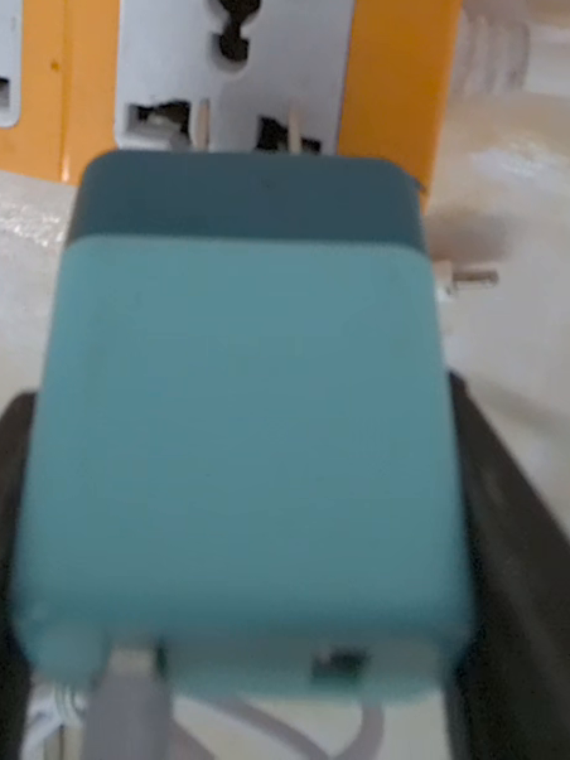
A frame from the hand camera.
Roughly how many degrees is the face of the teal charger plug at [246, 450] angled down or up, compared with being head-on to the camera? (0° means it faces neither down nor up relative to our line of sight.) 12 degrees up.
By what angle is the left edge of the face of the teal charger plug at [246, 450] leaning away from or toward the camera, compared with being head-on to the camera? 5 degrees toward the camera.
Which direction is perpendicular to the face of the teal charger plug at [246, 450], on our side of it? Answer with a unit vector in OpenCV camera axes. [0.12, -0.27, -0.95]
